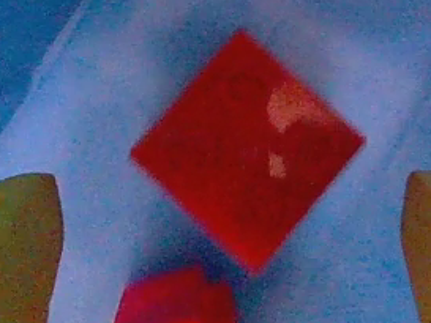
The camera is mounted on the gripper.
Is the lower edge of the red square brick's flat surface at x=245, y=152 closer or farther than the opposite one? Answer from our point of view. Farther.
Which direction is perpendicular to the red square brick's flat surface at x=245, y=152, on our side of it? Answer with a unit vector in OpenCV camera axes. (0.00, 0.18, -0.98)
